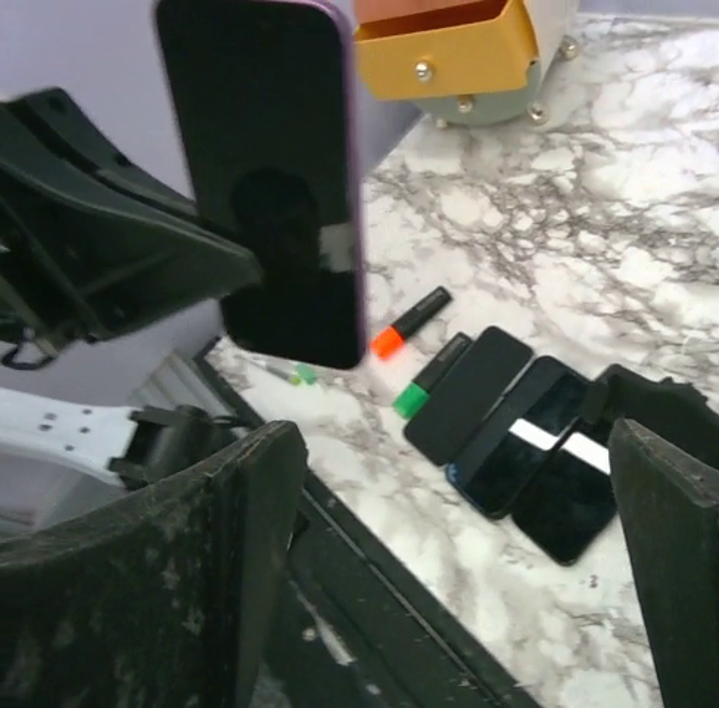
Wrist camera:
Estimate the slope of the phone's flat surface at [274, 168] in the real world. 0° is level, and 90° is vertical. 65°.
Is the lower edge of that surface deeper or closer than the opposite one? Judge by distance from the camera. Deeper.
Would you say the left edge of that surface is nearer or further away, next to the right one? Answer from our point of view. Further away.
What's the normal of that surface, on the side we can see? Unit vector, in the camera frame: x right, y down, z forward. [-0.37, 0.57, -0.73]
